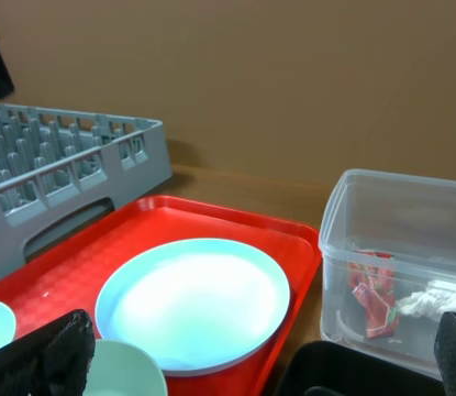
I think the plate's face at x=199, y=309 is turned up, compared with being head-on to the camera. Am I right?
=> Yes
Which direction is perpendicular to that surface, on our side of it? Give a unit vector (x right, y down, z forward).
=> [-0.03, -0.89, -0.45]
